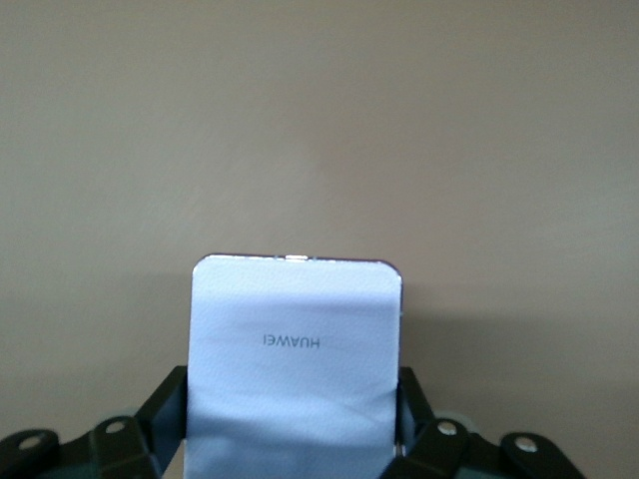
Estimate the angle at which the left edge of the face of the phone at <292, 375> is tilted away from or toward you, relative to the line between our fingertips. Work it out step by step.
Normal (right, down, forward): [-0.04, -0.05, -1.00]
Line between the fingertips: [1.00, -0.01, 0.00]
Result: Away by 2 degrees

